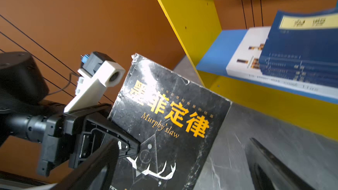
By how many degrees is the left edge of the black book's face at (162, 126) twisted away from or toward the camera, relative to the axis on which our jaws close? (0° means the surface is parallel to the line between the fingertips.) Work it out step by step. Normal (right, down, forward): x=-0.29, y=0.12, z=-0.95
Line between the fingertips: x=1.00, y=0.00, z=-0.09
Result: 12° away
